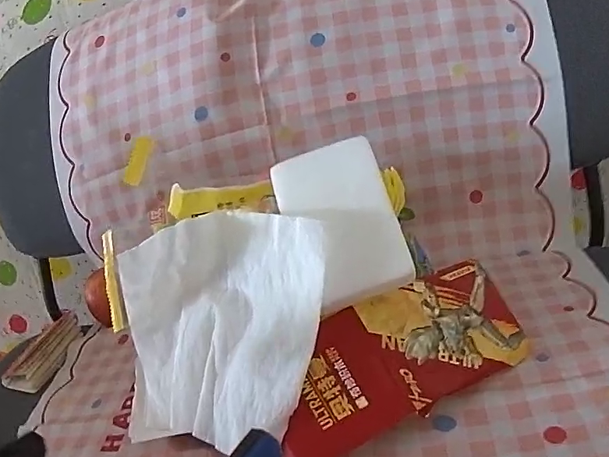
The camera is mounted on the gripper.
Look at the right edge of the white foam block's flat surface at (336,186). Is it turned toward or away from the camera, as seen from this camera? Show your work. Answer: Normal (right, down, forward): [-0.20, -0.39, -0.90]
Result: toward the camera
